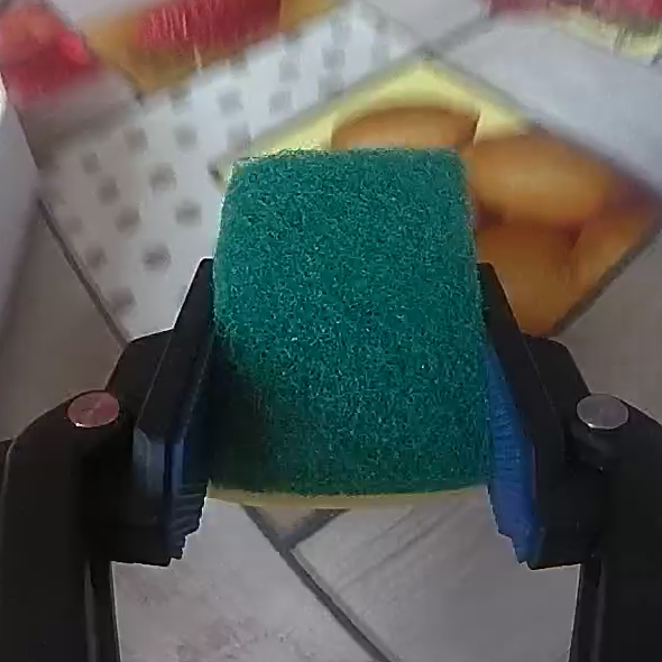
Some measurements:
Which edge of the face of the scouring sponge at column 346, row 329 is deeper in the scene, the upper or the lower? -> Upper.
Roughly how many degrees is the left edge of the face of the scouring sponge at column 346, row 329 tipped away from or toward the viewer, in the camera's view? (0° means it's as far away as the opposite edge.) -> Away by 2°.
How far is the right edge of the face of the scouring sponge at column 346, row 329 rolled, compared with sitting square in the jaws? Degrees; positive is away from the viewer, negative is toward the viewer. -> -3
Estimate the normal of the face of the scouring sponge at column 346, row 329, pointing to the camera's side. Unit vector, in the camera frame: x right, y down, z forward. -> [-0.05, -0.34, -0.94]
